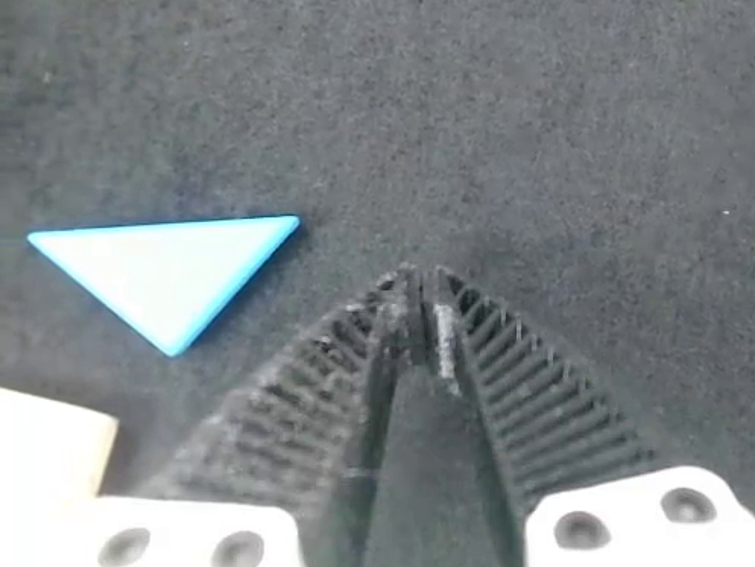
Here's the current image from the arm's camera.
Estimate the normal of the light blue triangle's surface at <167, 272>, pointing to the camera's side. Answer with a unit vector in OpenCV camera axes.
(0.02, 0.01, -1.00)
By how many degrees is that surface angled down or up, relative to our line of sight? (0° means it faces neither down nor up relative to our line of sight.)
0 deg.
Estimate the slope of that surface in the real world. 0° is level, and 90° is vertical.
2 deg.
